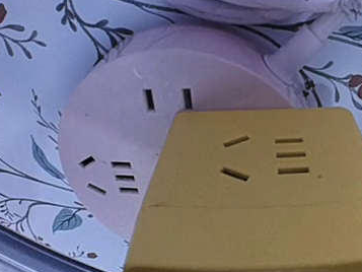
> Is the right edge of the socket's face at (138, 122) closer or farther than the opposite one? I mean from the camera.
closer
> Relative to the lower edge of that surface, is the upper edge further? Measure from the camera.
nope
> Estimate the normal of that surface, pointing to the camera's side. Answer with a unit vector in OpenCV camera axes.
(-0.19, 0.54, -0.82)
